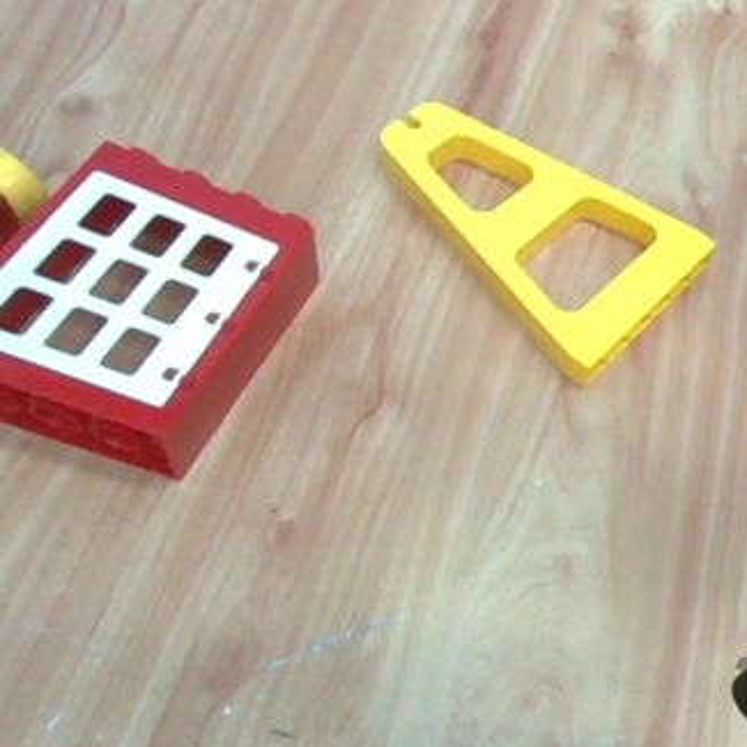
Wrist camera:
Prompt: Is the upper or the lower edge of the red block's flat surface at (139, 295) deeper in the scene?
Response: The upper edge.

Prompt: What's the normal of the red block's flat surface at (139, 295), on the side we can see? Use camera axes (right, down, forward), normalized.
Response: [0.01, -0.52, -0.85]

